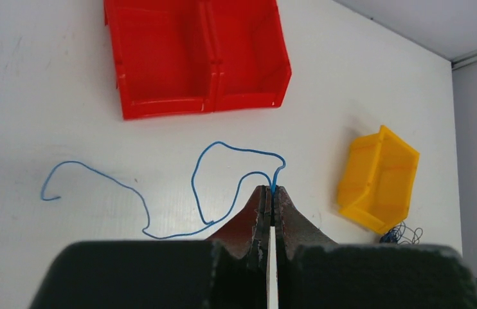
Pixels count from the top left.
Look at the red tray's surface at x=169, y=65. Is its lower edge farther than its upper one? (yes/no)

No

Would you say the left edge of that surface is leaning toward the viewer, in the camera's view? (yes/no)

Yes

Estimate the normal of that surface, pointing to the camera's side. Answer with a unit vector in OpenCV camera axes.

x=0.36, y=-0.12, z=-0.92

